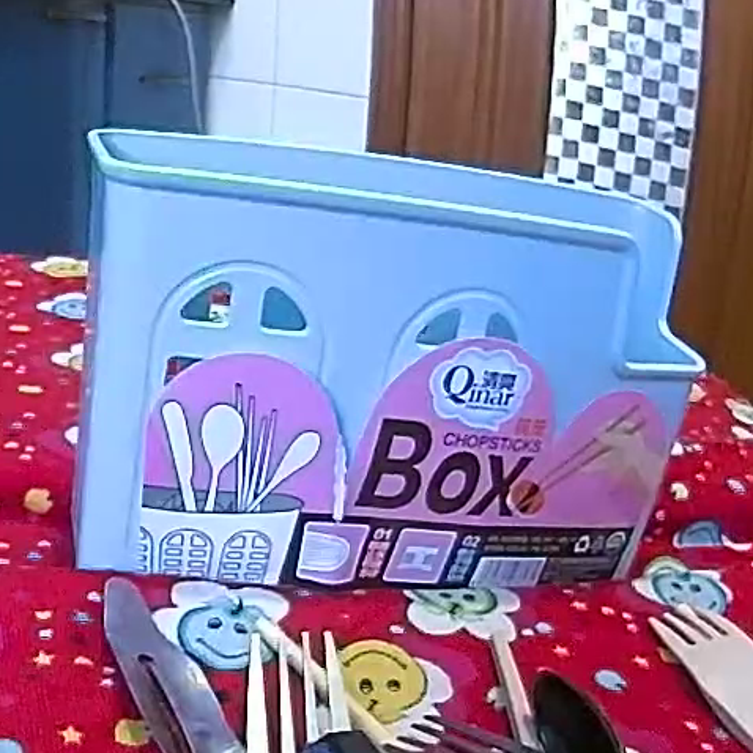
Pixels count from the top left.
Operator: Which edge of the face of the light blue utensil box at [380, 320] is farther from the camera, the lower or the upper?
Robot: Lower
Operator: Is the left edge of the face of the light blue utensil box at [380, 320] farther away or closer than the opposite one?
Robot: Closer
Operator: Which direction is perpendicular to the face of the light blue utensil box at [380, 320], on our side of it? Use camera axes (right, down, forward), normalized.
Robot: [0.26, 0.37, -0.89]
